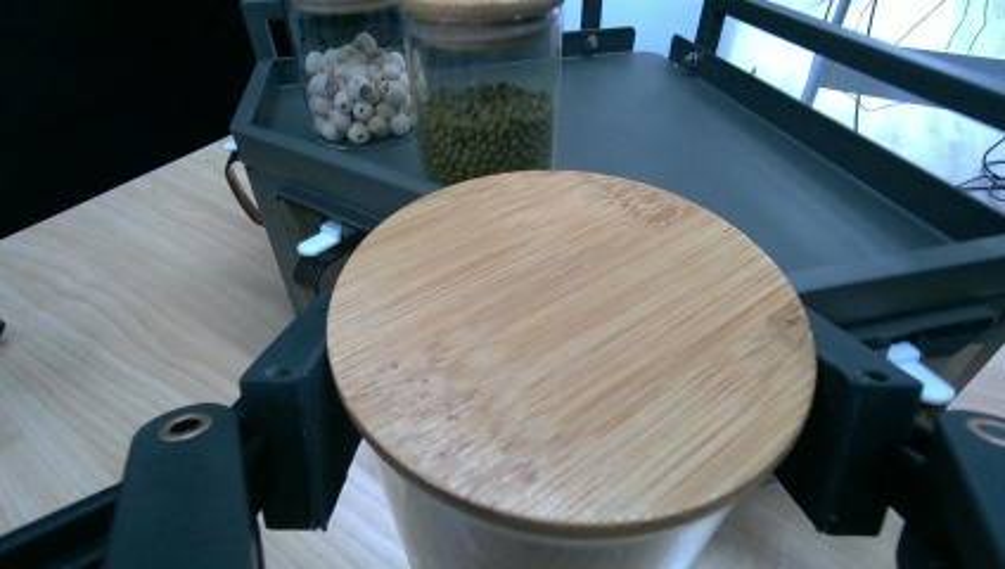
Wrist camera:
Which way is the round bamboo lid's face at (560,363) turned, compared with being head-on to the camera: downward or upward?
Up.
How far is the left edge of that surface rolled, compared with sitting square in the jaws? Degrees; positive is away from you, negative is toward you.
0
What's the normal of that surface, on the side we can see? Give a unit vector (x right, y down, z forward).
[0.01, -0.72, -0.70]
